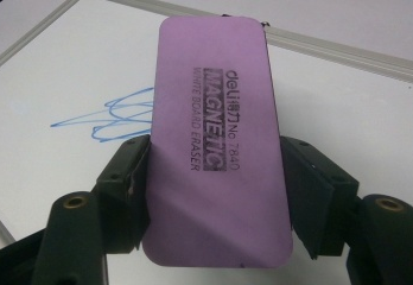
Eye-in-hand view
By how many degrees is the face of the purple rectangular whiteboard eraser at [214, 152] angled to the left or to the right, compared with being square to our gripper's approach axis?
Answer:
3° to the left.
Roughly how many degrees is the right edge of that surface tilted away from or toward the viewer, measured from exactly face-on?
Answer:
4° away from the viewer.
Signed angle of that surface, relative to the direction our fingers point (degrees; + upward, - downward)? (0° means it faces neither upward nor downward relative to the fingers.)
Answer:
37
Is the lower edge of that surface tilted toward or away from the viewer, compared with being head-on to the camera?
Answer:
Toward the viewer.
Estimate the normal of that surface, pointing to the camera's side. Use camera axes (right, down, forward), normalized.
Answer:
(0.03, -0.33, -0.94)
